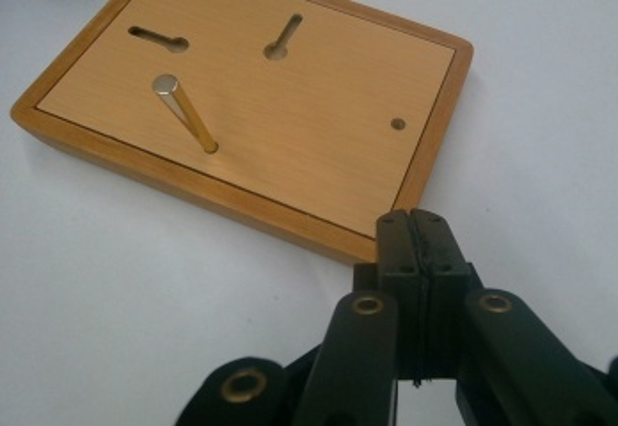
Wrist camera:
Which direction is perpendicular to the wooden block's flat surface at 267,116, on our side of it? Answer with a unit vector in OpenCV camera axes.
(-0.09, -0.35, -0.93)
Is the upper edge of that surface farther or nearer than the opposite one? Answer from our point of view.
farther
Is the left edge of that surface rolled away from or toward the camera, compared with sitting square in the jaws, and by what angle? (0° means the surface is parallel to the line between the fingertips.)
toward the camera by 4 degrees
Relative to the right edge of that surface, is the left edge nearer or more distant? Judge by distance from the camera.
more distant
